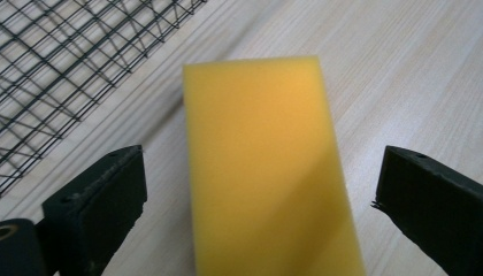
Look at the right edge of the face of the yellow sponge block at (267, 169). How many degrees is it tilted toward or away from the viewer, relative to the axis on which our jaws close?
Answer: 2° away from the viewer
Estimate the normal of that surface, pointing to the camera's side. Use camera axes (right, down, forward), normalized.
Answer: [0.05, -0.23, -0.97]
